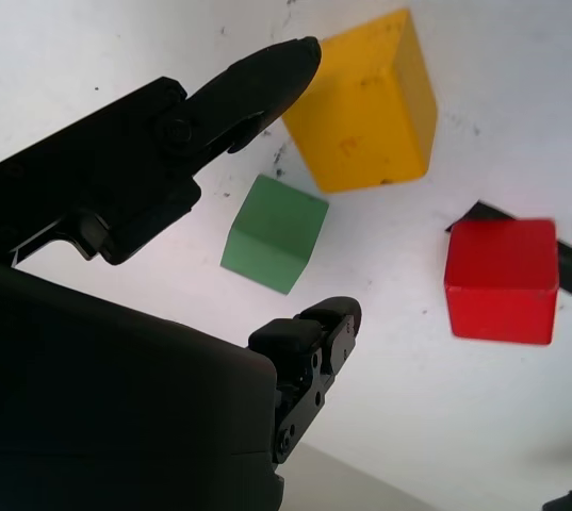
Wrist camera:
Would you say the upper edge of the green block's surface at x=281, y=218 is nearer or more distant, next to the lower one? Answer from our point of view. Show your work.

Normal (right, down, forward): (0.26, -0.53, -0.81)
Result: More distant.

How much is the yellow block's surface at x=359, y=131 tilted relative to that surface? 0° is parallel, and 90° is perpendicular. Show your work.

Normal (right, down, forward): (-0.31, 0.74, -0.59)
Other normal: (0.26, -0.53, -0.81)
Result: 90°.

